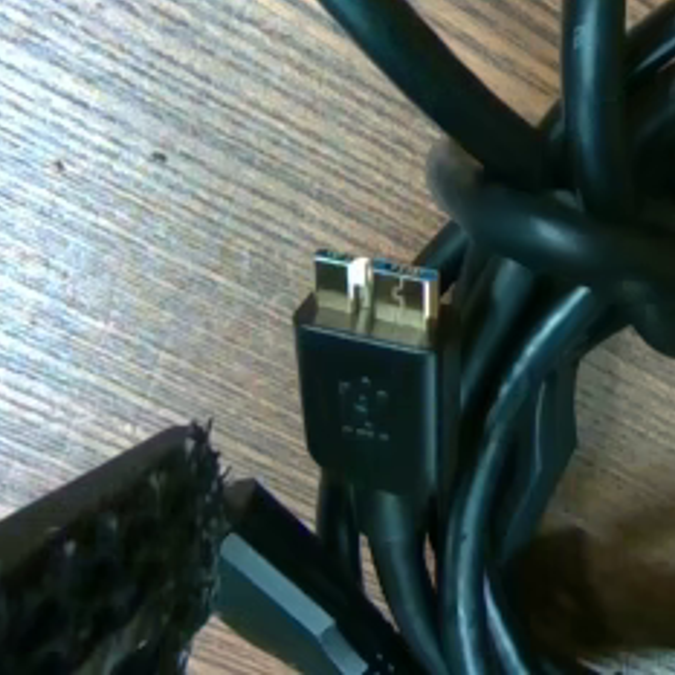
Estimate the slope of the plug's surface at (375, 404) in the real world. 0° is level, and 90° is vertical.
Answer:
17 degrees.
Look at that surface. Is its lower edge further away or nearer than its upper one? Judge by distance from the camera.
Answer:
Further away.
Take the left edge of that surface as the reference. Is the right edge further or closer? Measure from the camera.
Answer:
Closer.
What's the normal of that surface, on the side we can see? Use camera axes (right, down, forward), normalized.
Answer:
(-0.33, 0.62, -0.71)
